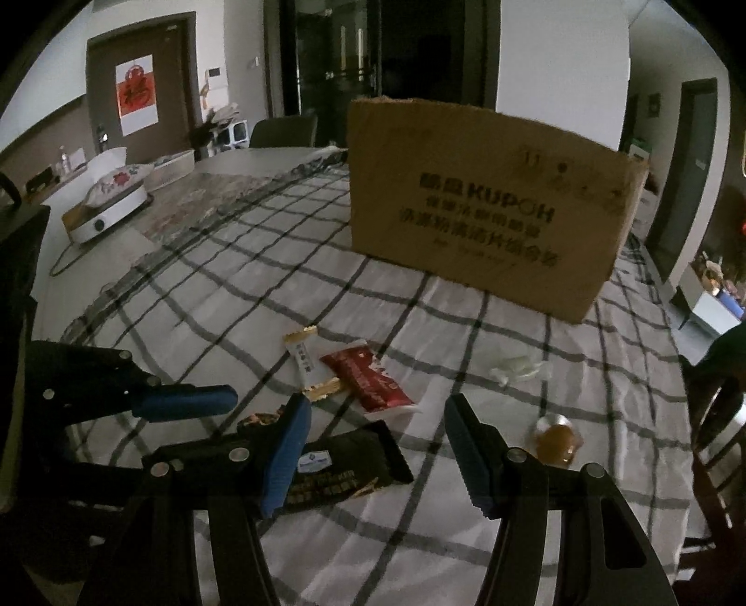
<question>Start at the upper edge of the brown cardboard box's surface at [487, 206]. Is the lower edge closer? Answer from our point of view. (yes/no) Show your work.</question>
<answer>Normal (right, down, forward): (-0.48, 0.60, -0.64)
Result: No.</answer>
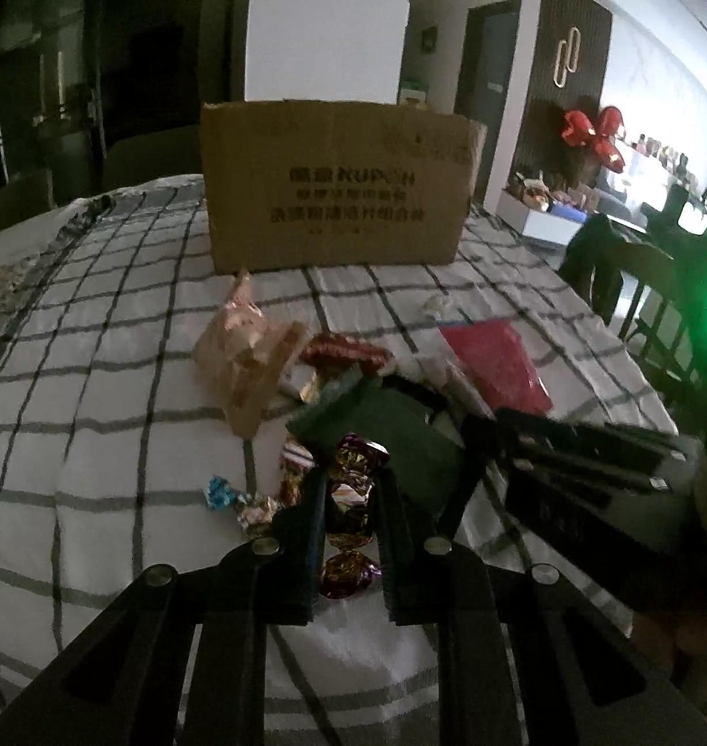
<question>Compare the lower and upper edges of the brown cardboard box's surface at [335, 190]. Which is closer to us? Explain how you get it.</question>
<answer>Normal (right, down, forward): (0.22, 0.72, -0.66)
Result: Upper.</answer>
